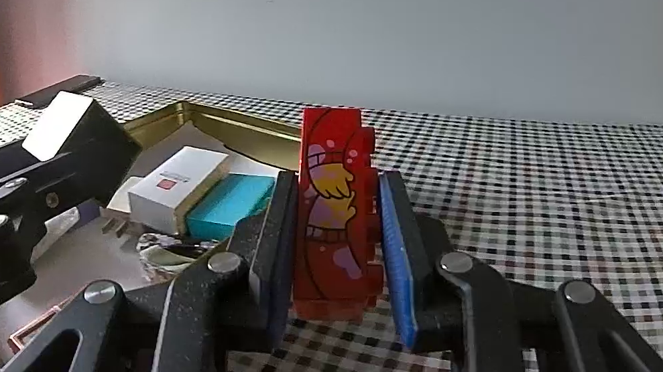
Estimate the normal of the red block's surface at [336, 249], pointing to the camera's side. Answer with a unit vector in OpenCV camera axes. x=0.04, y=-0.21, z=-0.98
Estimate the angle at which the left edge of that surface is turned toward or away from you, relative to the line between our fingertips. toward by 2 degrees
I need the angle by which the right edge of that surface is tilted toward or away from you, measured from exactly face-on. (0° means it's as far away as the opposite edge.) away by 3 degrees
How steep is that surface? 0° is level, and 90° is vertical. 47 degrees
